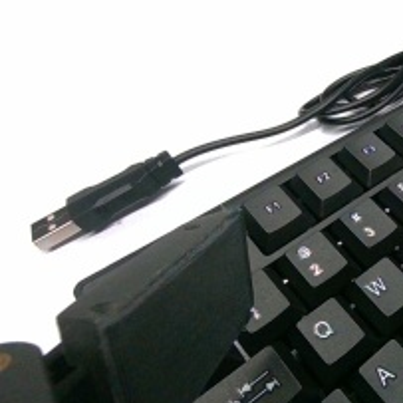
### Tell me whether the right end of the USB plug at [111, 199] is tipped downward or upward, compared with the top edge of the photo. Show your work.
Ends: right [177, 162]; left [33, 241]
Result: Upward

